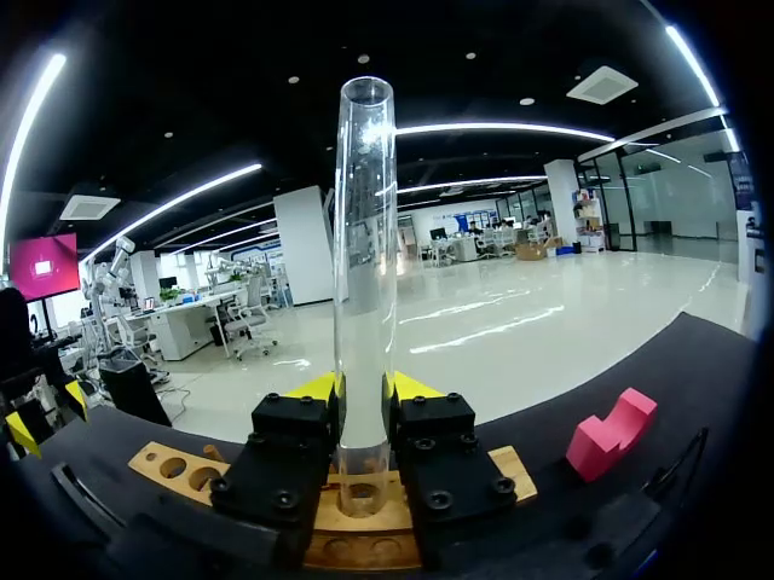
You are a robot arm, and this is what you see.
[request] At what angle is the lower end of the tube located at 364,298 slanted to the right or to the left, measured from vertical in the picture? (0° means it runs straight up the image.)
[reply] 0 degrees
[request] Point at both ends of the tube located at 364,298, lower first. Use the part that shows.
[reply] 364,516 and 368,77
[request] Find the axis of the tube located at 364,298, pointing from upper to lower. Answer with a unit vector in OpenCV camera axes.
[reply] (-0.01, 1.00, 0.04)
